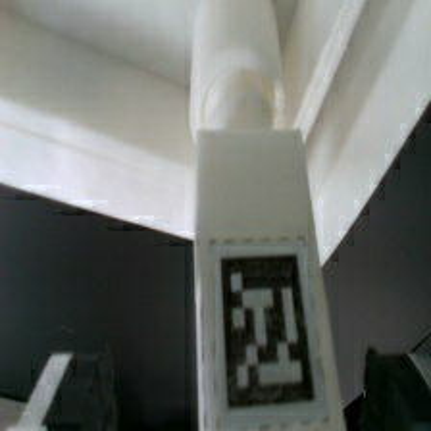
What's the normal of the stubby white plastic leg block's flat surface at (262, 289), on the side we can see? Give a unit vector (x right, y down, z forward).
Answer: [0.08, -0.45, -0.89]
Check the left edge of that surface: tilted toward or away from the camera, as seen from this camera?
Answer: toward
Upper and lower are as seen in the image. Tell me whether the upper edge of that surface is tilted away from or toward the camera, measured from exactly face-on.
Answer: away
